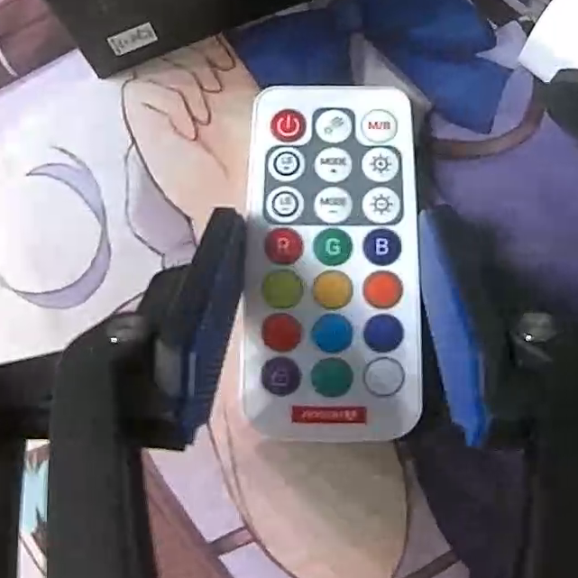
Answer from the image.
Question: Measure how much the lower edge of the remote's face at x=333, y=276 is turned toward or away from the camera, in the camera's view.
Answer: 5° toward the camera.

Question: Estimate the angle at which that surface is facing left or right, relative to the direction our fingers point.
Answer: 1° left.

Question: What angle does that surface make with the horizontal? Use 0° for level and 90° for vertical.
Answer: 3°.

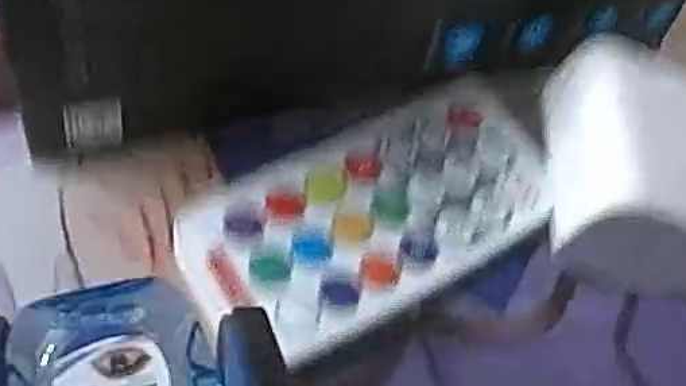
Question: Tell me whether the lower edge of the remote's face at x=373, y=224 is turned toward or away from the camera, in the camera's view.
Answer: Toward the camera.

